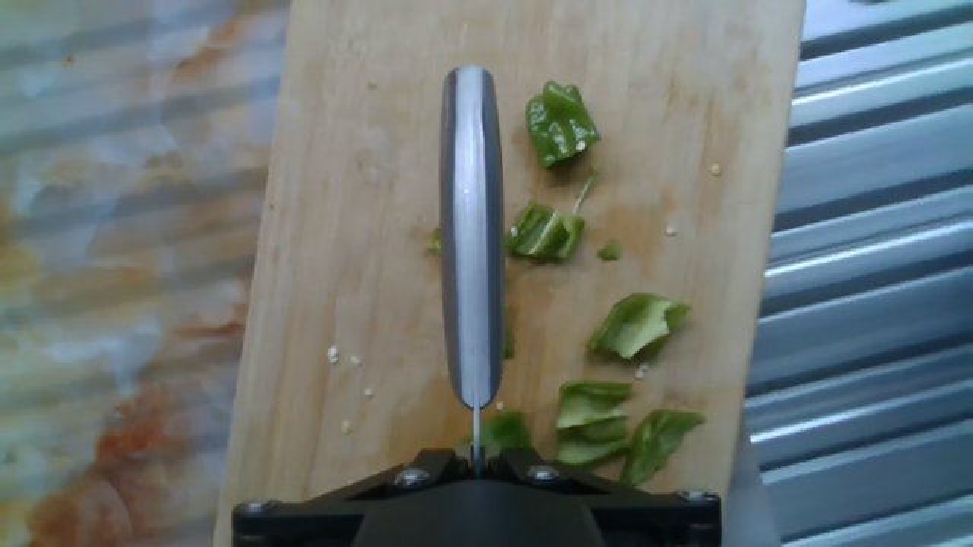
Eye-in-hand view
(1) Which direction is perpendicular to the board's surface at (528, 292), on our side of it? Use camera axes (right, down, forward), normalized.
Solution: (0.03, 0.06, -1.00)
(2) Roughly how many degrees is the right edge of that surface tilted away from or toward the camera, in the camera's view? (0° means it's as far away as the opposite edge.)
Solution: Away from the camera by 5°.
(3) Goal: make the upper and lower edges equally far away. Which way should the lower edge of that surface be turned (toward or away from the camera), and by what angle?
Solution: Turn it toward the camera by 5°.
